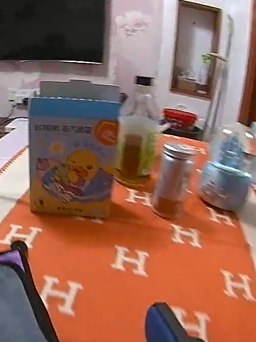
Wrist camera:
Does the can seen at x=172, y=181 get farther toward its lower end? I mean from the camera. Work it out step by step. Ends: lower x=162, y=217; upper x=181, y=144
Axis, upper to lower (right, down, forward): [-0.18, 0.92, 0.36]
Result: Yes.
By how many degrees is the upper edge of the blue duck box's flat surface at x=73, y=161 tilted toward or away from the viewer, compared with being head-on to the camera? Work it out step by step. Normal (right, down, forward): [0.10, 0.39, -0.92]
Result: 21 deg toward the viewer.
